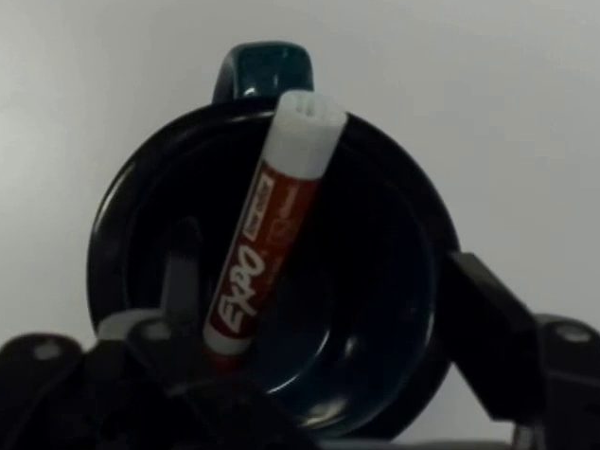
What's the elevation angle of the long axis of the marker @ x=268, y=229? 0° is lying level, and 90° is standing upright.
48°
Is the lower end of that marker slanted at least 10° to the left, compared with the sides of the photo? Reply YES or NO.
YES
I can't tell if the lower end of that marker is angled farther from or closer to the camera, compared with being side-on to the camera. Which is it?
Farther
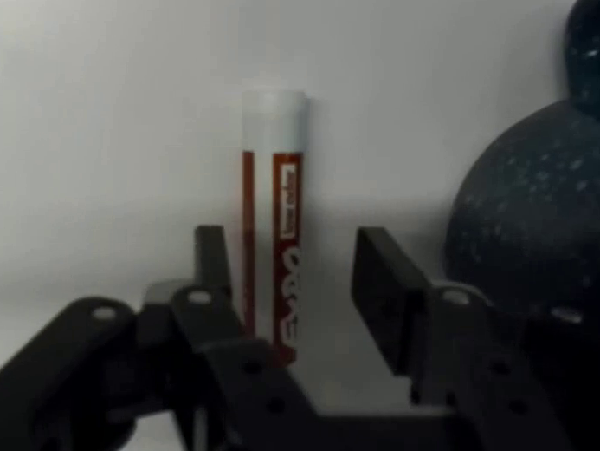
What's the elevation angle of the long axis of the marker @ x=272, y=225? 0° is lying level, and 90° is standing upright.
1°
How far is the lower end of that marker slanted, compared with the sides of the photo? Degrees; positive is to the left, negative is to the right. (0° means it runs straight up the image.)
1
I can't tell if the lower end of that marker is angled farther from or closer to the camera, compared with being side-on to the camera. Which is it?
Farther
